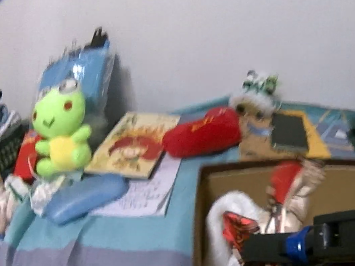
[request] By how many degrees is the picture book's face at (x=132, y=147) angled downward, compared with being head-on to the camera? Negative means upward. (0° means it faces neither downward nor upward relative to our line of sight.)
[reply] -54
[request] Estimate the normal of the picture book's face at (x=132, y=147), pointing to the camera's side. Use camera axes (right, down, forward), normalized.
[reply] [-0.03, -0.83, -0.56]
